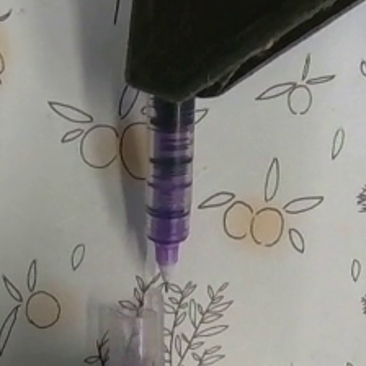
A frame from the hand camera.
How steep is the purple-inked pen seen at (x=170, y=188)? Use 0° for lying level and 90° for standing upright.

18 degrees

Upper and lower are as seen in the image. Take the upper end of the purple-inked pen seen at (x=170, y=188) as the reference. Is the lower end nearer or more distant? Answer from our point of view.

more distant

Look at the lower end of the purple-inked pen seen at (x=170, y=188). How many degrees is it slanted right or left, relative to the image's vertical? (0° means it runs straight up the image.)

left by 4 degrees

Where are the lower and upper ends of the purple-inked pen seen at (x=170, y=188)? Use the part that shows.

(x=164, y=275) and (x=176, y=98)

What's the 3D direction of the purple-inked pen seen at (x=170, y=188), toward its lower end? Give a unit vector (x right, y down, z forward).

x=-0.07, y=0.95, z=0.30

